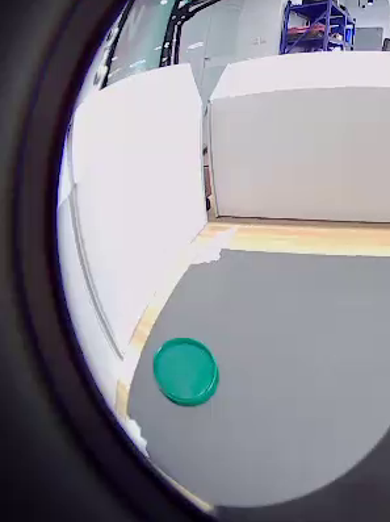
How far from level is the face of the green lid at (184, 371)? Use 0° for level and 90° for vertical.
1°
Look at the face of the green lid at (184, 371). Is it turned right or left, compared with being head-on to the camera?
Left
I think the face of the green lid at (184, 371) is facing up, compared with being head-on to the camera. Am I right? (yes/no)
Yes
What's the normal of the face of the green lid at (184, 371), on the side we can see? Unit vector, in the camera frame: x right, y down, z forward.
[-0.25, -0.86, -0.45]
